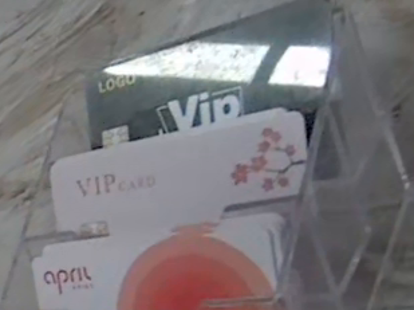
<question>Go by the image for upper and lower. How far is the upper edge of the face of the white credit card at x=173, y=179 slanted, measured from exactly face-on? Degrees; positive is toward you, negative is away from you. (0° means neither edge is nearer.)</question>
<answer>-6</answer>
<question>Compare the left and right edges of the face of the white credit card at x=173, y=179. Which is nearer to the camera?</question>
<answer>right</answer>
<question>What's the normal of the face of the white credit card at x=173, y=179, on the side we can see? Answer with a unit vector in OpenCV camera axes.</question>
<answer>(-0.49, -0.10, -0.86)</answer>
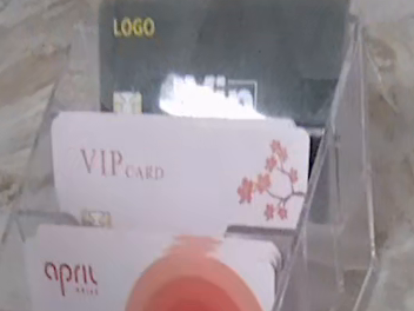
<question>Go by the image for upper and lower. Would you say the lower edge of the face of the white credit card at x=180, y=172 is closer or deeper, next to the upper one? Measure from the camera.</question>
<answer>closer</answer>
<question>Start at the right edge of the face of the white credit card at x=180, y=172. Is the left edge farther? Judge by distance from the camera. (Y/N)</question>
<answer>Y</answer>
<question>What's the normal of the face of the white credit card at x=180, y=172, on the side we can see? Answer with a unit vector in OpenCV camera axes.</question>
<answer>(-0.44, -0.31, -0.84)</answer>
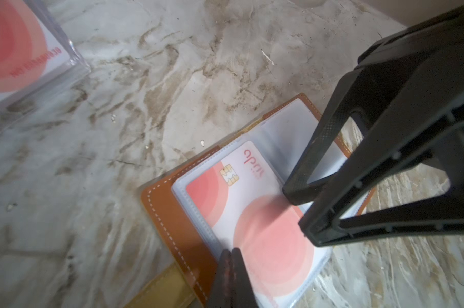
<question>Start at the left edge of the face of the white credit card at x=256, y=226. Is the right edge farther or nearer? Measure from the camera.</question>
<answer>farther</answer>
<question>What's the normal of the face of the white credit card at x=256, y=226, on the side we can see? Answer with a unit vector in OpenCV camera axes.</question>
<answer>(0.25, -0.32, -0.91)</answer>
